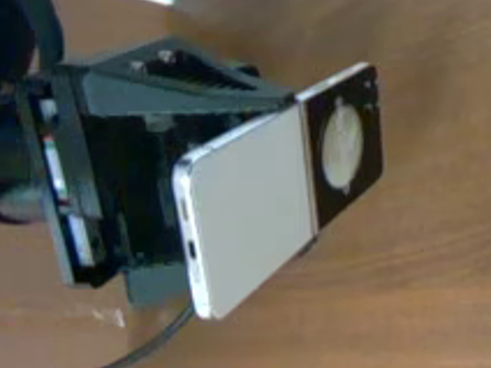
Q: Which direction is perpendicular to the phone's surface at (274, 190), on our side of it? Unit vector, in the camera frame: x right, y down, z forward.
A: [0.84, 0.11, -0.54]
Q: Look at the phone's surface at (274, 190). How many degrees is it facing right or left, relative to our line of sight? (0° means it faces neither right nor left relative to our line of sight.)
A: Right by 59°
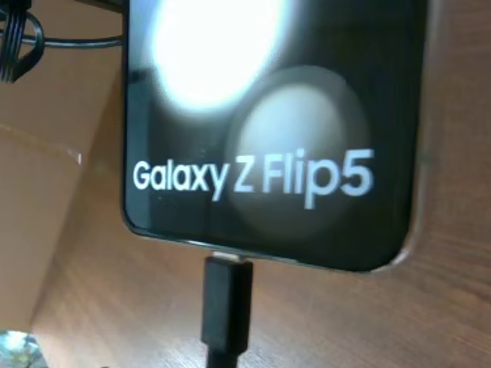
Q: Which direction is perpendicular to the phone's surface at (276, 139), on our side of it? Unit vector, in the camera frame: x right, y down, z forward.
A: [-0.64, -0.01, -0.77]
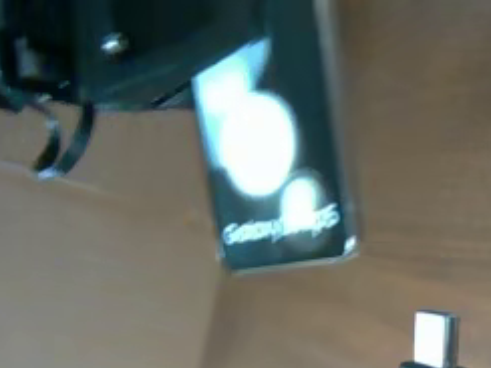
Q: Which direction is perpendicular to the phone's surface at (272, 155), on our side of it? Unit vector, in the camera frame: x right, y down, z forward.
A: [-0.75, 0.03, -0.66]
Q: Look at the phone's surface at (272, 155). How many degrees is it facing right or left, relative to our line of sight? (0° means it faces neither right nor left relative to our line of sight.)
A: Left by 47°
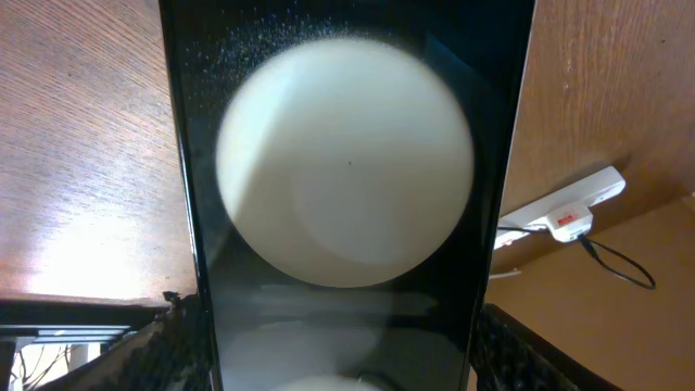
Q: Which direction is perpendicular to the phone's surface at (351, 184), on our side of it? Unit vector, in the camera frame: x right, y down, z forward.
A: [0.01, 0.33, -0.94]
